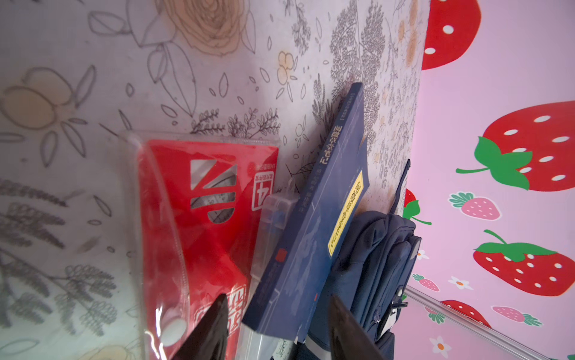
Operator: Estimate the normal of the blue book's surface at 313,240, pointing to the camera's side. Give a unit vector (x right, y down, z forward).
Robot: [0.85, 0.20, -0.48]
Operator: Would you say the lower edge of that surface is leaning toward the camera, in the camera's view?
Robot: nope
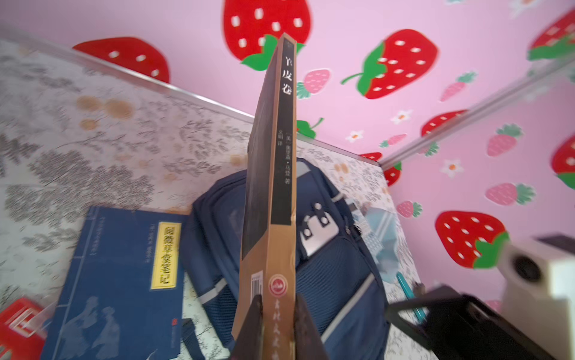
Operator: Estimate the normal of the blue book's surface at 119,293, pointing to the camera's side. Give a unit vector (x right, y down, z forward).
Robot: [0.61, -0.54, -0.58]
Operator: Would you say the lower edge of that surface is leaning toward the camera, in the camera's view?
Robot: yep
